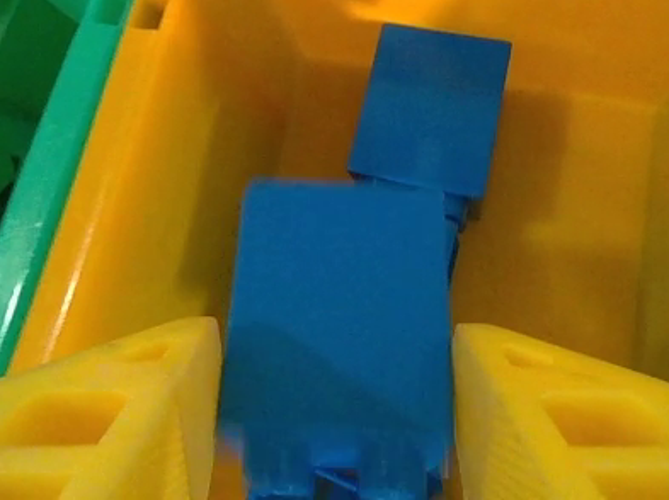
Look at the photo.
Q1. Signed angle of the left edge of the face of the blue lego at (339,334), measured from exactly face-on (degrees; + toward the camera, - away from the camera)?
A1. -3

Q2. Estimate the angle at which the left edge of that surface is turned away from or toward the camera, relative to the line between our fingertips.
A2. 3 degrees away

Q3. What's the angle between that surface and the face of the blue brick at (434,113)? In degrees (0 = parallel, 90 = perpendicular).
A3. 20 degrees

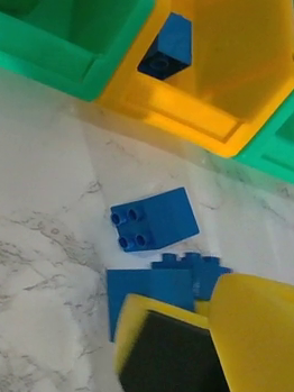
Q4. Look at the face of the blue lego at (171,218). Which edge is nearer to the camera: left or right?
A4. left

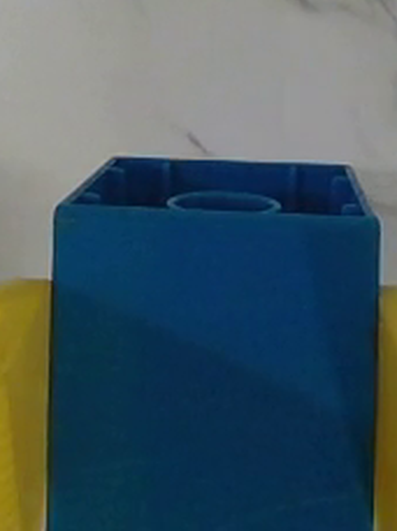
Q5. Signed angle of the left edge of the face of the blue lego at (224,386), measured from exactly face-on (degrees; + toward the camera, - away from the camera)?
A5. -3

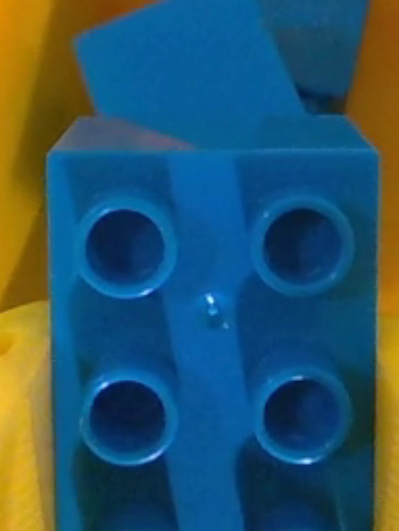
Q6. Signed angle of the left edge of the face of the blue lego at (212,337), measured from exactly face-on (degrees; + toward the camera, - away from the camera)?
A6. -1

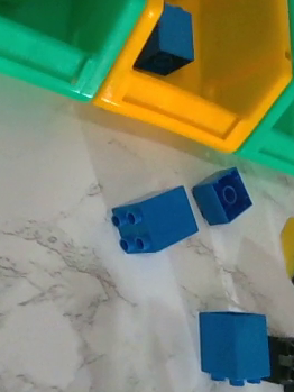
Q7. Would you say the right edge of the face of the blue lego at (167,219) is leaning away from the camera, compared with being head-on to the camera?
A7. yes

